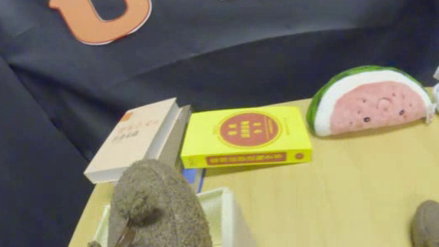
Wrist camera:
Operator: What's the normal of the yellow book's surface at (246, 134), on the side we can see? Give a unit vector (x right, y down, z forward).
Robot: x=-0.14, y=-0.81, z=-0.57
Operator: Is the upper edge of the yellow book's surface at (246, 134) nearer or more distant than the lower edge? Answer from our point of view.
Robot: More distant.
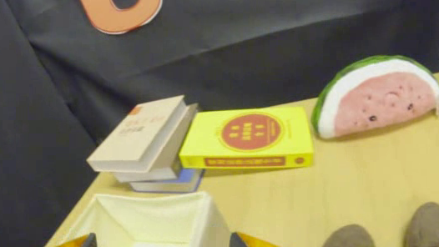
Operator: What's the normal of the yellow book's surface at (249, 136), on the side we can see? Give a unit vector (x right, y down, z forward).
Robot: x=-0.16, y=-0.80, z=-0.58
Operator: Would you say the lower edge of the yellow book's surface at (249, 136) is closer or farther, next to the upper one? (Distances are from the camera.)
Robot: Closer.
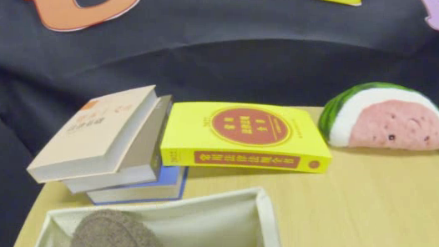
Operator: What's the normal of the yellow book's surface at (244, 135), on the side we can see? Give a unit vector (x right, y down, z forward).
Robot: x=0.04, y=-0.85, z=-0.53
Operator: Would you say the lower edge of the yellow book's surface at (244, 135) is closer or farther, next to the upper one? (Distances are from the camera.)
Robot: Closer.
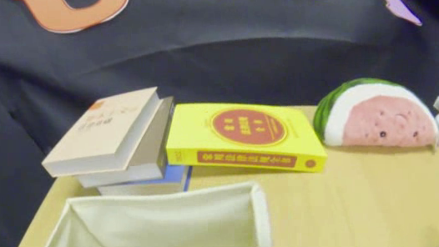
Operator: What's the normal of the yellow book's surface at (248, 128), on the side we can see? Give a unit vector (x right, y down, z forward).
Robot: x=0.01, y=-0.85, z=-0.53
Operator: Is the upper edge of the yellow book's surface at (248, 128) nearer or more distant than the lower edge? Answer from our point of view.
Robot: More distant.
